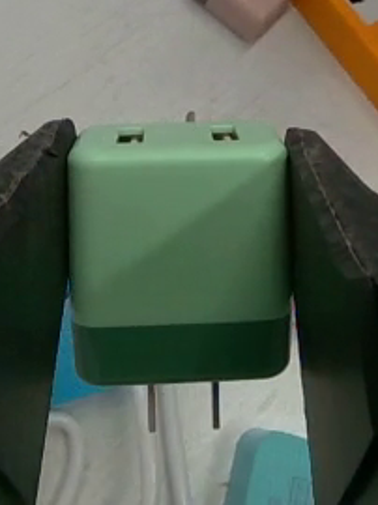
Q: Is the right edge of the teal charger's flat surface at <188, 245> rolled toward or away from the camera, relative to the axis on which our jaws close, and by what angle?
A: 3 degrees away
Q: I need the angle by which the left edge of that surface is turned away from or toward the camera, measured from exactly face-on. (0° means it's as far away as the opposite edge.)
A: 1 degree toward
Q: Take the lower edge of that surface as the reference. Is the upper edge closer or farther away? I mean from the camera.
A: closer
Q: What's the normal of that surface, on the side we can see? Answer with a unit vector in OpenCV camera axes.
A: (0.02, 0.33, -0.94)
